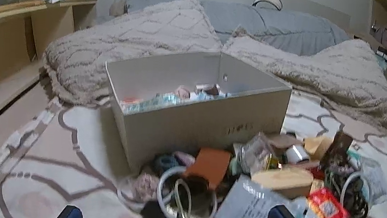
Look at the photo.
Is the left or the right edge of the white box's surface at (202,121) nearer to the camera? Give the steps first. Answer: Normal (right, down, forward): (0.43, 0.43, -0.80)
Result: Left.
